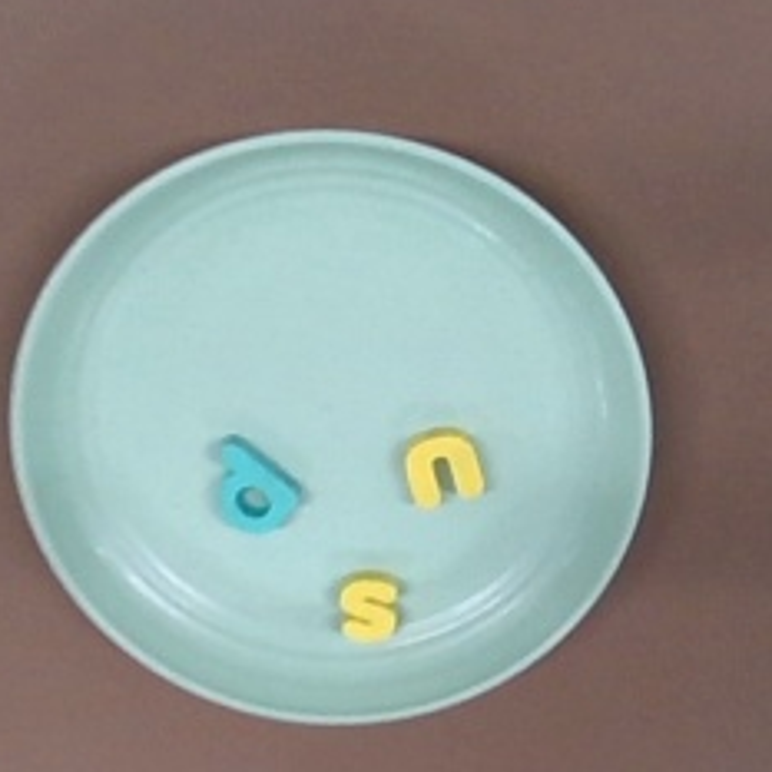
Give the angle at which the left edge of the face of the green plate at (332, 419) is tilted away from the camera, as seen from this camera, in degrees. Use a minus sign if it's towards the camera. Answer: 4
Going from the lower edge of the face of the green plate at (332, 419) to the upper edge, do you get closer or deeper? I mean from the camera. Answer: closer
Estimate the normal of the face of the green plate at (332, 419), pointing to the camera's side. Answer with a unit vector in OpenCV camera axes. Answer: x=-0.03, y=0.34, z=-0.94
